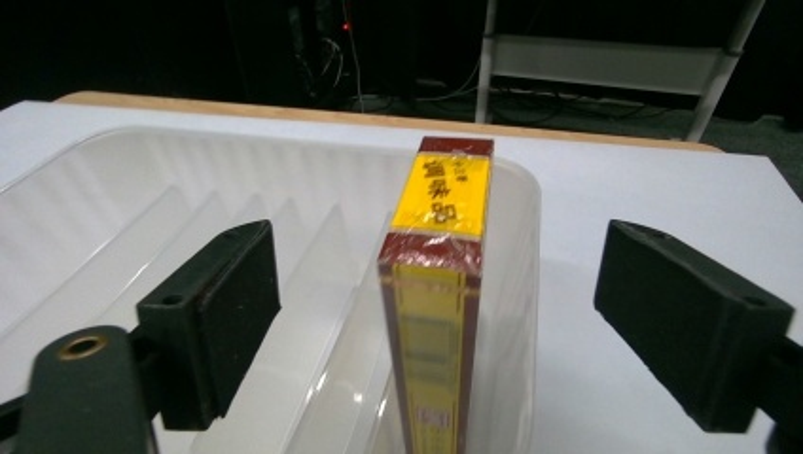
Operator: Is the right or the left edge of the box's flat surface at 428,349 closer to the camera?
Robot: The right edge.
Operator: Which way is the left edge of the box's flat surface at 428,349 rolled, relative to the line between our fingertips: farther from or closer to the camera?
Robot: Farther from the camera.
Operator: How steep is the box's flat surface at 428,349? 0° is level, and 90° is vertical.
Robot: 88 degrees.
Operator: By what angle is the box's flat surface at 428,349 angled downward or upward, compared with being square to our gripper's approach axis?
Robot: 22 degrees downward.
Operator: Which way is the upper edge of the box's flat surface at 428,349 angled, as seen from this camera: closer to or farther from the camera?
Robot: Closer to the camera.
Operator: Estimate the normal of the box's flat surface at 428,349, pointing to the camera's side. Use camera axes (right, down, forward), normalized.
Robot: (-0.21, 0.62, -0.76)
